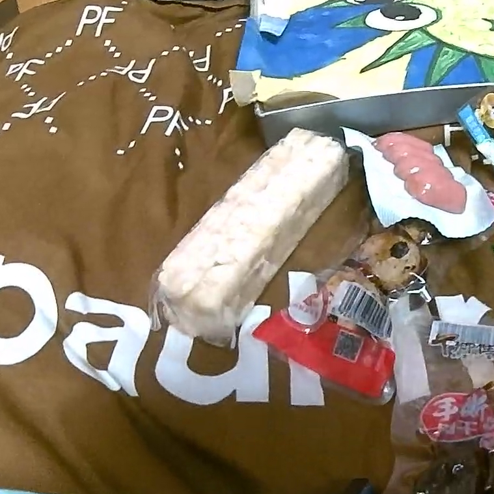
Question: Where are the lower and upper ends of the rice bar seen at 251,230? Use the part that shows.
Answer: 173,327 and 338,140

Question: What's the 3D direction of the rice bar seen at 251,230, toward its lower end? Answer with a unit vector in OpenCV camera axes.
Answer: (-0.52, 0.61, -0.60)

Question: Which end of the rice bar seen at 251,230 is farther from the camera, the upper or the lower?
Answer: upper

